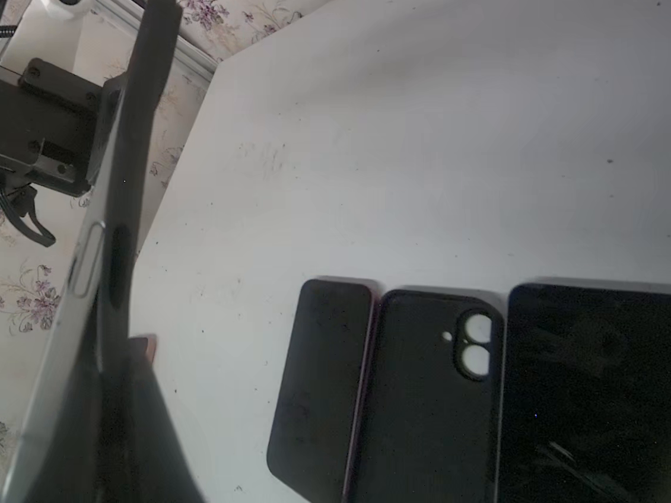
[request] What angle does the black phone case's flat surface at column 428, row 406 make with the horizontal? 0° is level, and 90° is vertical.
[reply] 0°.
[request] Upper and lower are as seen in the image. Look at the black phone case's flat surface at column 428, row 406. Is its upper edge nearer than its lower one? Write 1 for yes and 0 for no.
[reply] 0
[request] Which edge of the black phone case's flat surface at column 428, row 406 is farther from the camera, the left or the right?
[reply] The left edge.
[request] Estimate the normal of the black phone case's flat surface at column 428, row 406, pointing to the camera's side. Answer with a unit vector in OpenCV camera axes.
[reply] (-0.61, -0.40, -0.69)
